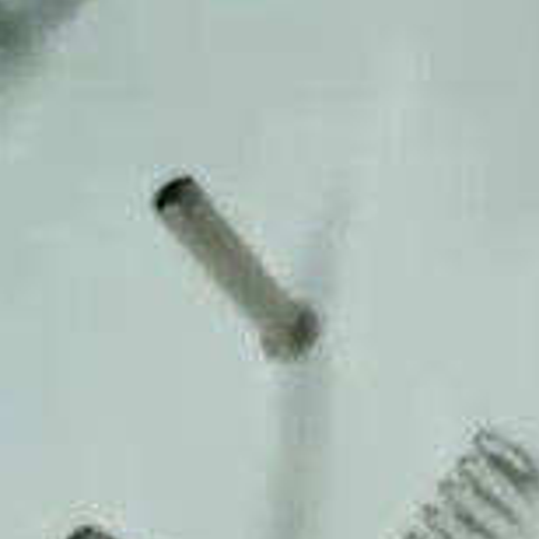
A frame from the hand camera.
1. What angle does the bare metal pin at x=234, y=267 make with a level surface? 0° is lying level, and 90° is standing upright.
90 degrees
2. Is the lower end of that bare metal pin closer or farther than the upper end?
farther
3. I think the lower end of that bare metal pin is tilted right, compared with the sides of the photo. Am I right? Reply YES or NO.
YES
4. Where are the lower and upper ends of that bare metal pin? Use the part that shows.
x=304, y=349 and x=166, y=184
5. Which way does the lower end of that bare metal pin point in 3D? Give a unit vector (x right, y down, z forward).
x=0.49, y=0.60, z=0.63
